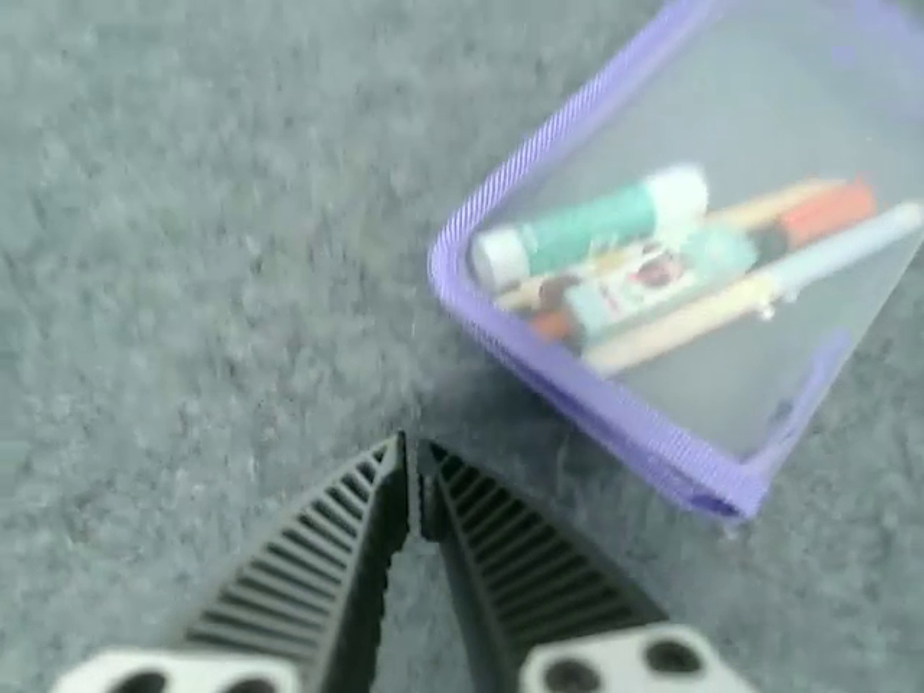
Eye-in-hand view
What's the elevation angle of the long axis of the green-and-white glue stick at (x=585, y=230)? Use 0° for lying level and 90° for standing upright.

1°

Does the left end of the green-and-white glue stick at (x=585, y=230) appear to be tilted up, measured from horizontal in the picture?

nope

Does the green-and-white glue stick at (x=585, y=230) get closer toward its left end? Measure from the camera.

yep

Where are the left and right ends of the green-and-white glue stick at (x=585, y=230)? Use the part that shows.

(x=473, y=270) and (x=707, y=186)

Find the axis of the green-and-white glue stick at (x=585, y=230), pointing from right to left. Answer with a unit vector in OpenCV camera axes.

(-0.92, 0.35, -0.20)

